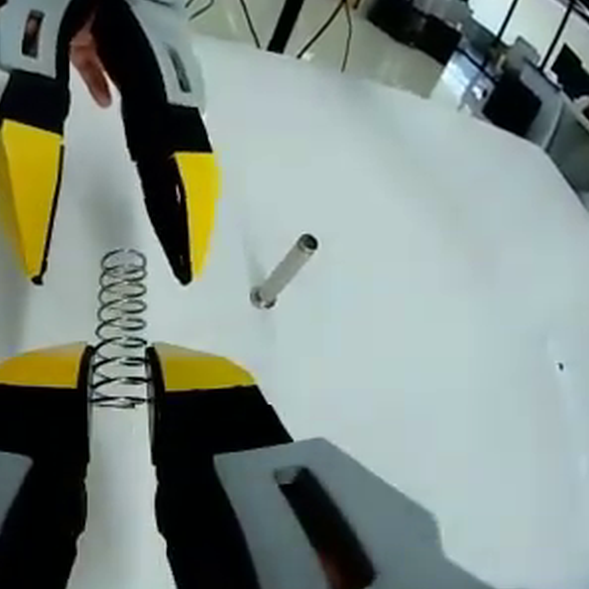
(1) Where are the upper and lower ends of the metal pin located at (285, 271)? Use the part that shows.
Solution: (313, 235) and (256, 306)
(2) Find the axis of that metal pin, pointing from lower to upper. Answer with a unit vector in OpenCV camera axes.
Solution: (0.55, -0.60, -0.58)
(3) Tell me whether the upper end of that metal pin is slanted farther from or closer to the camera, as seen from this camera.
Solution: Closer to the camera
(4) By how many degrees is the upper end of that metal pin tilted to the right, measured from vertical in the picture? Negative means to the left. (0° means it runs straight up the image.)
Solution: 39
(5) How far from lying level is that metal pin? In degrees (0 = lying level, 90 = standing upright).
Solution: 83°
